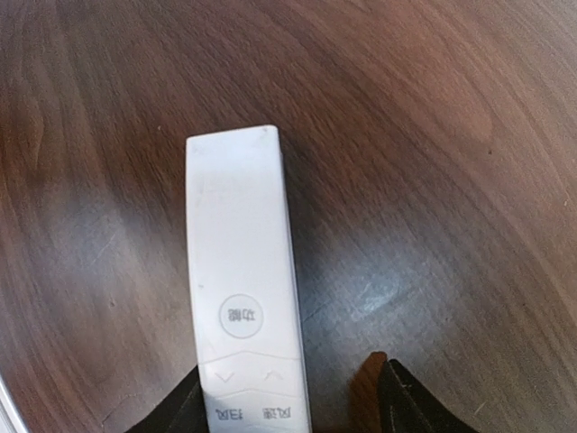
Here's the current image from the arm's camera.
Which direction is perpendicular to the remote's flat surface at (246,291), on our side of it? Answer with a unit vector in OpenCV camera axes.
x=-0.02, y=-0.23, z=-0.97
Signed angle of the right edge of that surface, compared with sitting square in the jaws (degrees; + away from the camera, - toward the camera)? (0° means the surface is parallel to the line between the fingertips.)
0
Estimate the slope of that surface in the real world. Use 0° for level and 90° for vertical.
2 deg
